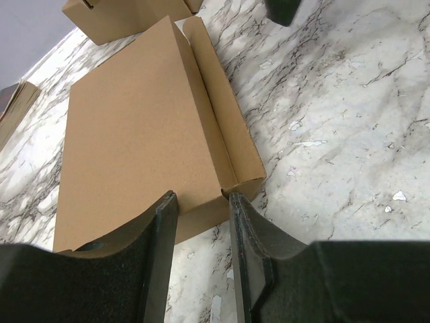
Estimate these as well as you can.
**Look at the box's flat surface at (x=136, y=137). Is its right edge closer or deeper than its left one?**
Closer

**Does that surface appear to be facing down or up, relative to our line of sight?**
Up

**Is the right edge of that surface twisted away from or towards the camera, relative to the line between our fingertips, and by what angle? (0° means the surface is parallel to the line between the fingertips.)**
26 degrees towards

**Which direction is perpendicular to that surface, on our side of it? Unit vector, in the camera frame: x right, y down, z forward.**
x=-0.45, y=-0.42, z=-0.79

